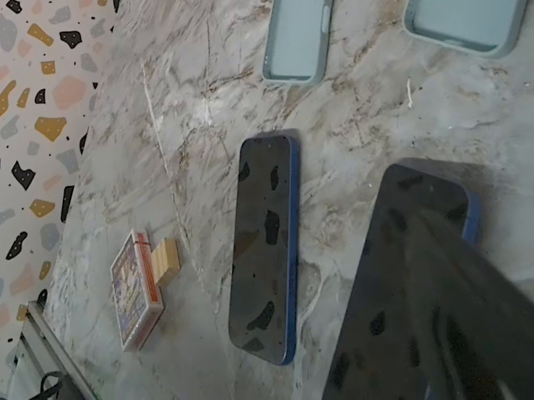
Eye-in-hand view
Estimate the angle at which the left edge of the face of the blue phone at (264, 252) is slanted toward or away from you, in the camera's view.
50° away from me
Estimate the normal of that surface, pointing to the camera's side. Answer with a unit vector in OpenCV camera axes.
(-0.76, -0.10, -0.64)
